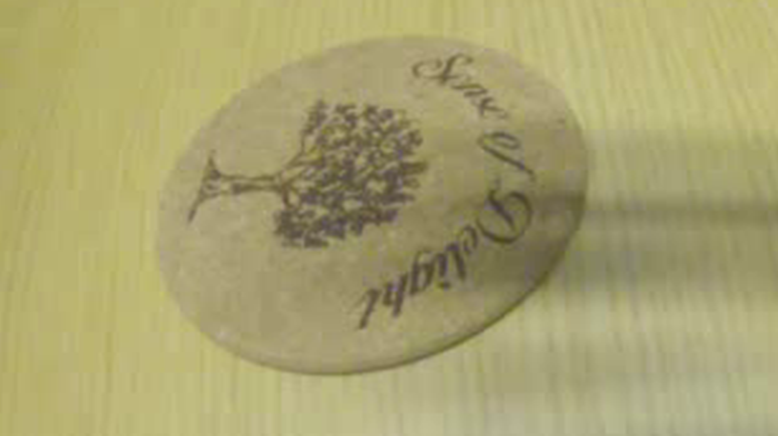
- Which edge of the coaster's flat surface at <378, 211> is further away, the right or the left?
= left
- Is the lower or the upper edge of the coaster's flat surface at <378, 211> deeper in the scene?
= upper
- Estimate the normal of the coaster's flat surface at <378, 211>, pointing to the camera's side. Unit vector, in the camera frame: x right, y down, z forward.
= [-0.20, -0.49, -0.85]
